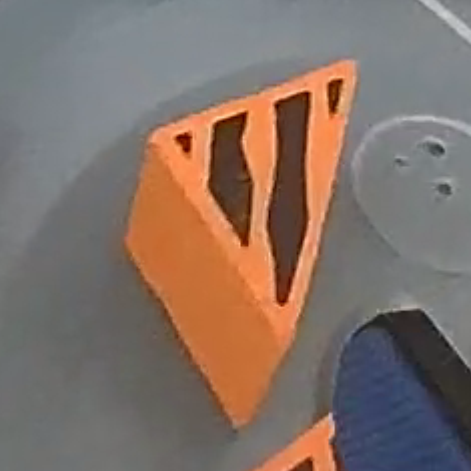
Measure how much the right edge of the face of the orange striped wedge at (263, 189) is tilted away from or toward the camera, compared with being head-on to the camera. 16° away
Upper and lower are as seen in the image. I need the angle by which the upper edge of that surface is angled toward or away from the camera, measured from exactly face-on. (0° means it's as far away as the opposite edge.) 37° away
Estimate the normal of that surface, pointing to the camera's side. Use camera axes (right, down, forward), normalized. [0.21, -0.56, -0.80]
